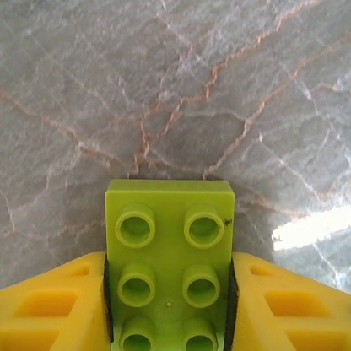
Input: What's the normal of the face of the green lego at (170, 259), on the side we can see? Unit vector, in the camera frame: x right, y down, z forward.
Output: (0.01, 0.24, -0.97)
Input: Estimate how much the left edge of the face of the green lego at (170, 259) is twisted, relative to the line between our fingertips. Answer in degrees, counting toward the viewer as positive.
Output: 0
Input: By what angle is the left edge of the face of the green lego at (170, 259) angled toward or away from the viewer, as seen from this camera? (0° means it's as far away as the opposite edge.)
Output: 0°.
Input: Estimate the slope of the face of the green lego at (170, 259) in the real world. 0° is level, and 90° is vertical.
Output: 2°.
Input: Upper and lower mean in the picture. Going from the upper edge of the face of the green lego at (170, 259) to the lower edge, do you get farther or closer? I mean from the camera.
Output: Farther.
